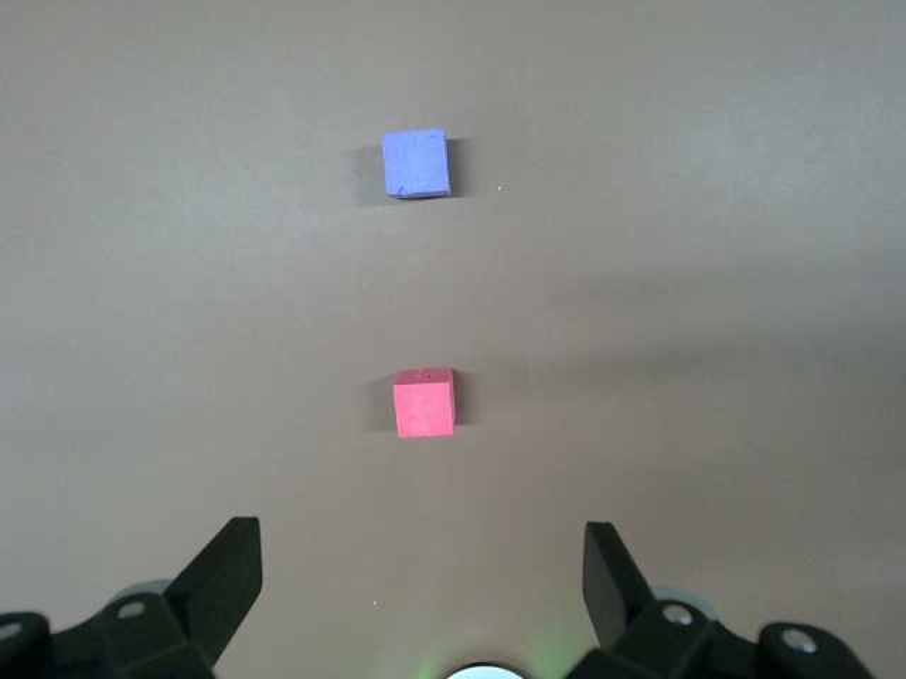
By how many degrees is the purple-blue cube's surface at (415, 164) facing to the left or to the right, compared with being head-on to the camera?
4° left
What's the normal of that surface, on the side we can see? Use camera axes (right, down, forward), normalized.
x=0.00, y=0.25, z=-0.97
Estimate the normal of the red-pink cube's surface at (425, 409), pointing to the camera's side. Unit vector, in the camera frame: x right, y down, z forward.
x=-0.06, y=0.19, z=-0.98
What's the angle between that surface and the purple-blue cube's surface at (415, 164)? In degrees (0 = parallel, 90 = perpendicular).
5°
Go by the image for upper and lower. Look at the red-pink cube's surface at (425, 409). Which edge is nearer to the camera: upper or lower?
upper
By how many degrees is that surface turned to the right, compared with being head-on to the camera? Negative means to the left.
-6
